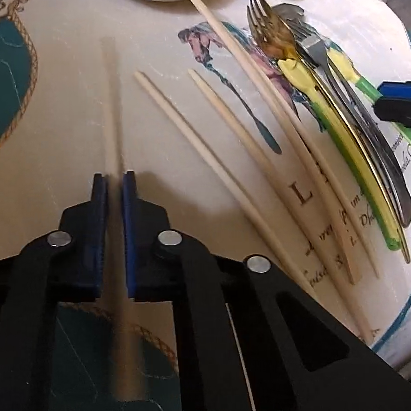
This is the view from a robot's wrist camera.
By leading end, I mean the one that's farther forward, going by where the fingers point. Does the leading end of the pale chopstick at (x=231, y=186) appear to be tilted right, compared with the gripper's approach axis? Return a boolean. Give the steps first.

Ends: upper (x=137, y=71); lower (x=316, y=303)
Axis, lower to upper (right, down, forward): x=-0.60, y=-0.80, z=0.04
Fingers: x=-0.29, y=-0.55, z=0.78
Result: false

